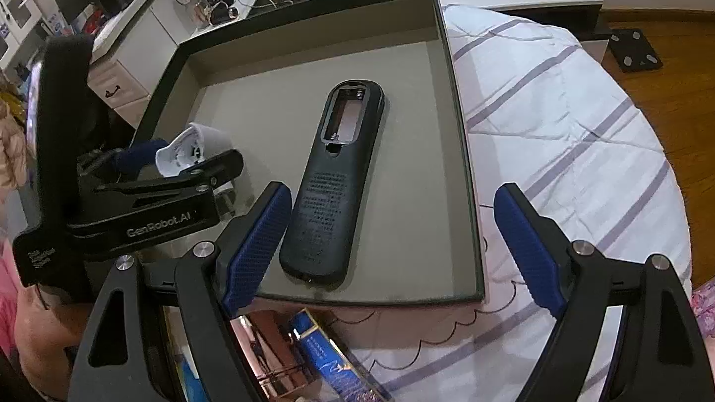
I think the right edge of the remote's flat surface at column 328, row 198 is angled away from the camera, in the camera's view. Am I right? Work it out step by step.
Normal (right, down, forward): [-0.31, -0.30, -0.90]
Result: No

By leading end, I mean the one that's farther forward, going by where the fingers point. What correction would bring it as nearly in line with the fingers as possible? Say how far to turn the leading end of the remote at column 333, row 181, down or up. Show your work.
Ends: upper column 359, row 77; lower column 311, row 284
Axis, lower to upper (right, down, forward): [0.19, -0.95, 0.26]
Fingers: [0.10, -0.54, 0.84]
Result: Turn it 42° down

